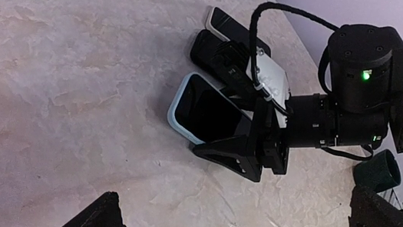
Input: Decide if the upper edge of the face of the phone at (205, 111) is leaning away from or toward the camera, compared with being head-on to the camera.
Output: Away.
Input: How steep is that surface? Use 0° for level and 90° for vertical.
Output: 14 degrees.
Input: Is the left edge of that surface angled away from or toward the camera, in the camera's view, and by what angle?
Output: Toward by 36 degrees.
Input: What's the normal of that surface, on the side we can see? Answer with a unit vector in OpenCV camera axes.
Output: x=0.56, y=-0.21, z=-0.80
